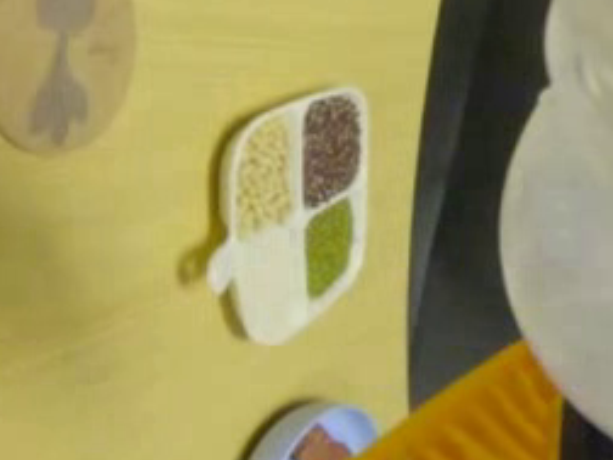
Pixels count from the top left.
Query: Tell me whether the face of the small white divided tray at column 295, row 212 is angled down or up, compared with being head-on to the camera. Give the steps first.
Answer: Normal (right, down, forward): [0.84, 0.21, -0.51]
Result: Down.
